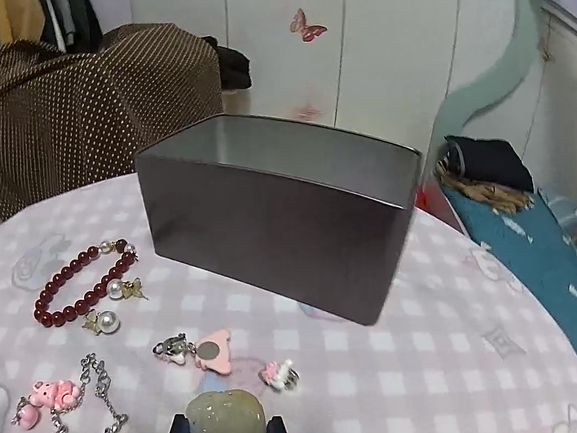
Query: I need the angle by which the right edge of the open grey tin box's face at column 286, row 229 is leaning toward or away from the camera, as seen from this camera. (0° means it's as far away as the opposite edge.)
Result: 26° toward the camera.
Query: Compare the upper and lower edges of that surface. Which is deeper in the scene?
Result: The lower edge.
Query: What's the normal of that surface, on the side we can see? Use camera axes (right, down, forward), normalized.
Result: (-0.37, 0.45, -0.81)
